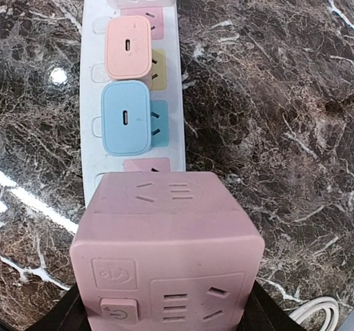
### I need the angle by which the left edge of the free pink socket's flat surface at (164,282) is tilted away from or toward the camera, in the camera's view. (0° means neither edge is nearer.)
7° toward the camera

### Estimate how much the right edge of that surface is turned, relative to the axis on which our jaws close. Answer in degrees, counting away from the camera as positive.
6

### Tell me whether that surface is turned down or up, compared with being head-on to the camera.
down

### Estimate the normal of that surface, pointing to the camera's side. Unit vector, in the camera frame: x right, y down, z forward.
x=0.13, y=0.26, z=-0.96

